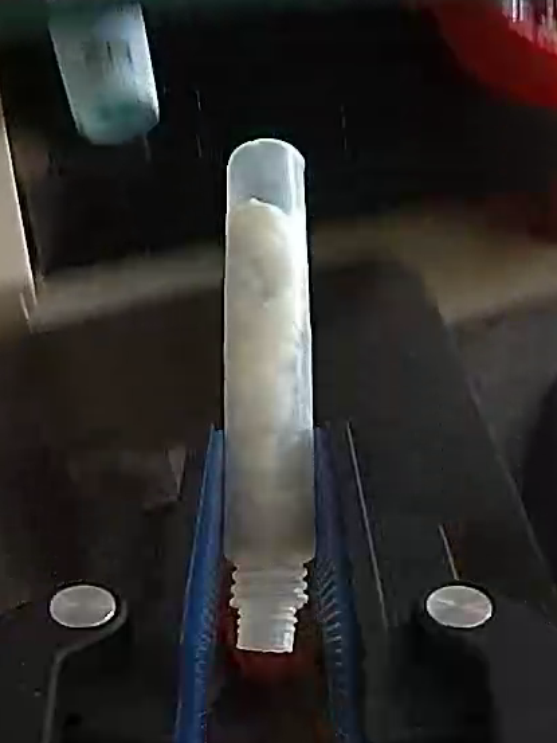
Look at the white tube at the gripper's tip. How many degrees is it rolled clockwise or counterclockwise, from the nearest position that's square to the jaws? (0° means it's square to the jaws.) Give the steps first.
Ends: upper 264,140; lower 272,652
Axis, lower to upper (right, down, forward): x=-0.02, y=-0.94, z=0.34
Fingers: x=-0.02, y=-0.41, z=0.91
Result: 1° counterclockwise.

